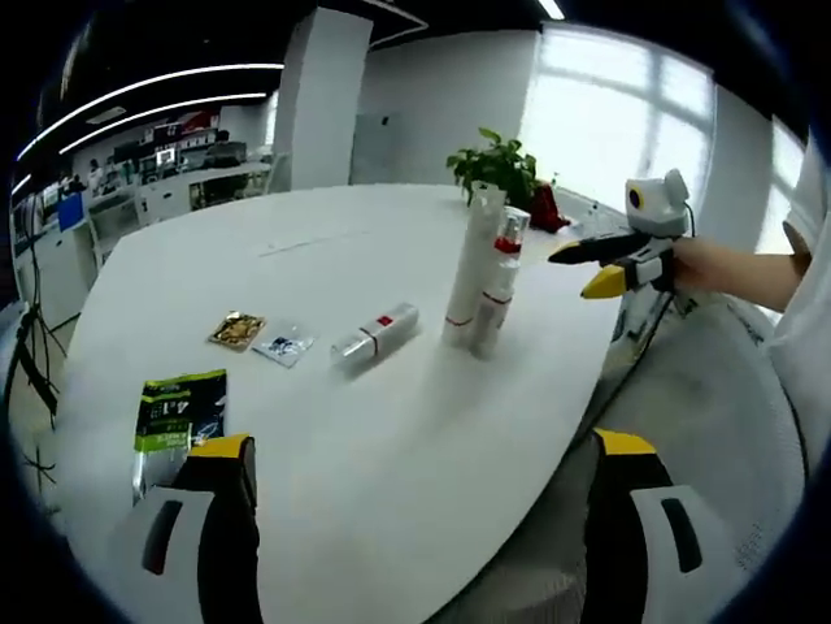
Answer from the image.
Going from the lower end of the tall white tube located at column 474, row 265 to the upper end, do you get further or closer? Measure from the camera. closer
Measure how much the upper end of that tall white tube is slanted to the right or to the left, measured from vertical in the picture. 15 deg right
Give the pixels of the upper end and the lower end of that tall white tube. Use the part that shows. column 494, row 185 and column 451, row 345
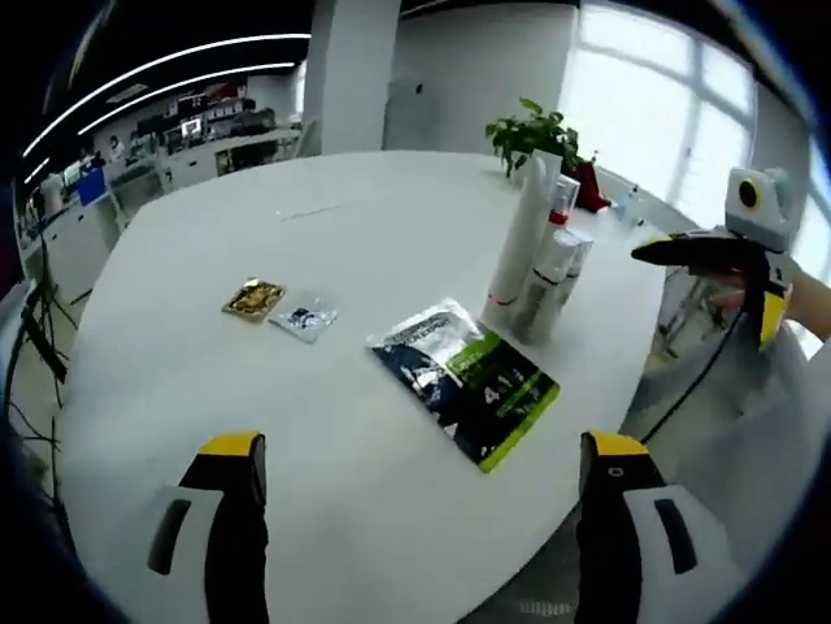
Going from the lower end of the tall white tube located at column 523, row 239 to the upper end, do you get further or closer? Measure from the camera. closer
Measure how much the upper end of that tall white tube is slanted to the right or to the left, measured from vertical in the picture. 20 deg right
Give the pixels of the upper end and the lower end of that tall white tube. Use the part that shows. column 551, row 153 and column 490, row 324
